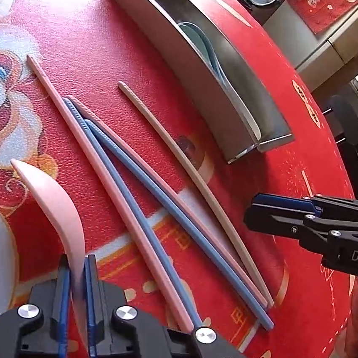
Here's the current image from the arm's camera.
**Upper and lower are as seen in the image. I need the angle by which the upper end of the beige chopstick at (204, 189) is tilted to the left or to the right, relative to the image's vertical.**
34° left

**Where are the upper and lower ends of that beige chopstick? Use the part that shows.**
(118, 81) and (270, 307)

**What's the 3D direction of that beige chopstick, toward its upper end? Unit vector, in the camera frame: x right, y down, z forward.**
[-0.59, -0.81, -0.03]

